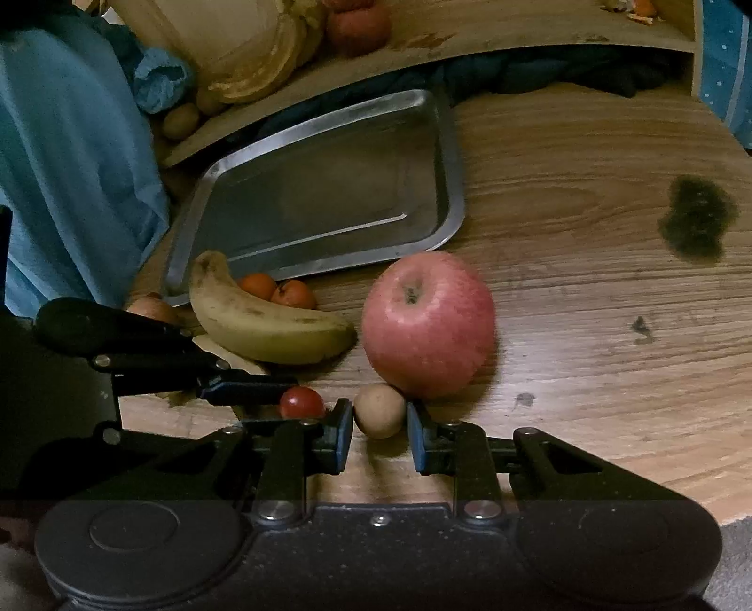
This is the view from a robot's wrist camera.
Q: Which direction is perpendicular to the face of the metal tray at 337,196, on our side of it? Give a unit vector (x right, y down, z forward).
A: x=-0.38, y=-0.42, z=-0.83
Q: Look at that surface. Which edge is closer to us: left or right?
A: right
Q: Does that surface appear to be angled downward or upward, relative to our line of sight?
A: up
